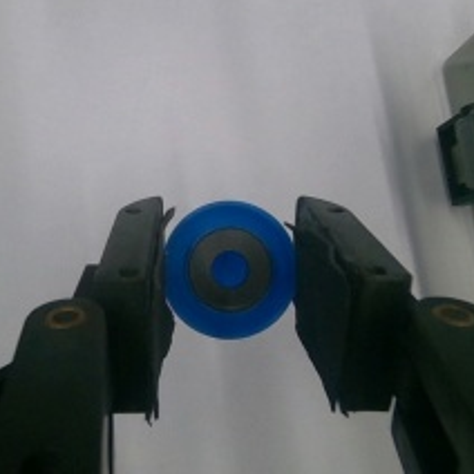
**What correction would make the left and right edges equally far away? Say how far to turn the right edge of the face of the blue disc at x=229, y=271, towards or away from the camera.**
Turn it 3° towards the camera

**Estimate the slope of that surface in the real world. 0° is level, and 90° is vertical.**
5°

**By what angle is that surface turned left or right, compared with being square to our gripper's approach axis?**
3° left

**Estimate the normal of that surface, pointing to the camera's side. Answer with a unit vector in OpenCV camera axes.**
[0.07, 0.01, -1.00]

